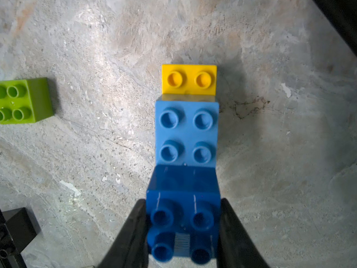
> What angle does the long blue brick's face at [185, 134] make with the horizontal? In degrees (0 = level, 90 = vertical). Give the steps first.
Normal (right, down, forward): (-0.05, 0.24, -0.97)
Up: (-0.09, 0.40, -0.91)
Result: 10 deg.
